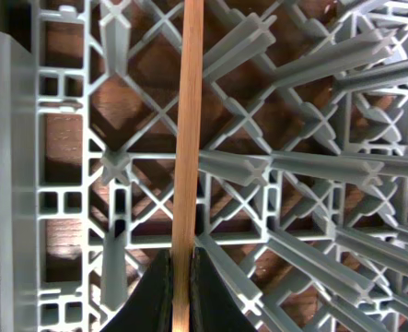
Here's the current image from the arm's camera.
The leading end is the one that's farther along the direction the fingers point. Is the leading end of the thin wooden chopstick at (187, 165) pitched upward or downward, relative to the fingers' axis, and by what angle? 68° up
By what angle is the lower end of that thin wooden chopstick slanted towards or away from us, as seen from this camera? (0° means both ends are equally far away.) 4° away
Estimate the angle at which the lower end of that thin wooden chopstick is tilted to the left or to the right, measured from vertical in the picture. 3° left
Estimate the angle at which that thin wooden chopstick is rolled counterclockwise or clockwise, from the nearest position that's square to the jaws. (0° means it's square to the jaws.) 3° CW
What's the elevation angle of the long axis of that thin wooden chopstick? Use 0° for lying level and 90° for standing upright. 0°
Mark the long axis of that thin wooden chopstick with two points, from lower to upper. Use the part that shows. (177, 331) and (196, 0)
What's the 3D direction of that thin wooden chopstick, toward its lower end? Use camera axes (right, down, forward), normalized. x=-0.06, y=1.00, z=0.04
